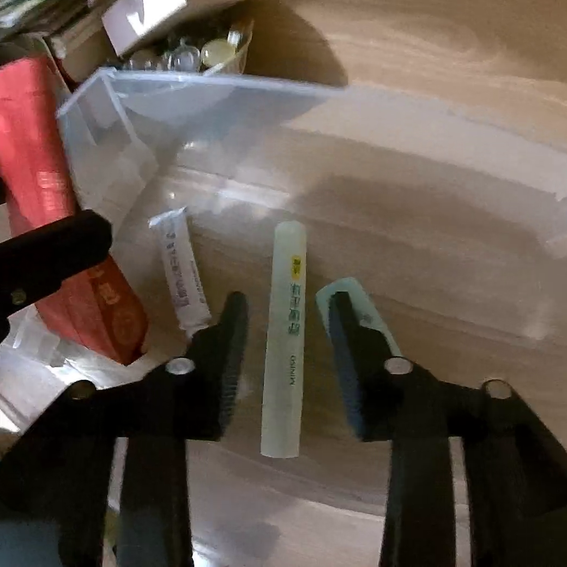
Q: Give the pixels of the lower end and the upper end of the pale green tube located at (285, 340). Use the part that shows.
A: (278, 458) and (290, 220)
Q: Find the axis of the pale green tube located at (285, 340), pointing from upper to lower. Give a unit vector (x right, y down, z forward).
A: x=-0.05, y=0.94, z=-0.35
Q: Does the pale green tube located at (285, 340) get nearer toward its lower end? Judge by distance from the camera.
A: yes
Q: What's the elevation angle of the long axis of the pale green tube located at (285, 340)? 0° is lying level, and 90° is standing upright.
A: 1 degree
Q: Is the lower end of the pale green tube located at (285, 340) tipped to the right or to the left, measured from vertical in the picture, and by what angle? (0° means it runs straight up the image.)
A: 3 degrees to the left
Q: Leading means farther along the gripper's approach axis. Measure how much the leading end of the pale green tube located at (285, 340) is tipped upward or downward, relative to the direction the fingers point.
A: 44 degrees upward
